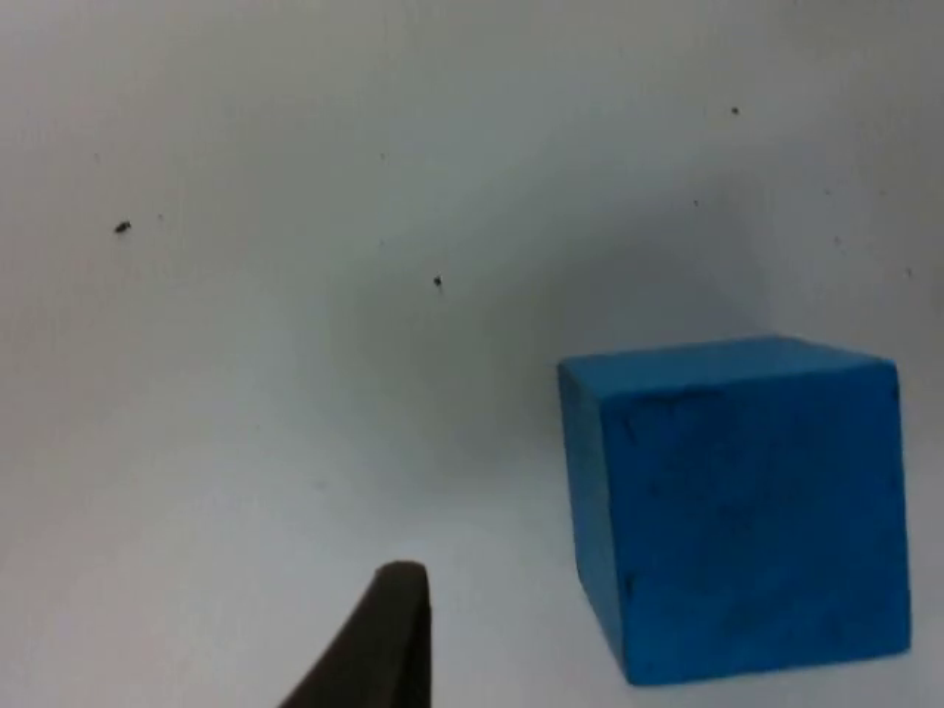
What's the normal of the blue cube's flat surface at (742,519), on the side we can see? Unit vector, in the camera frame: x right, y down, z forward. [0.05, 0.06, -1.00]
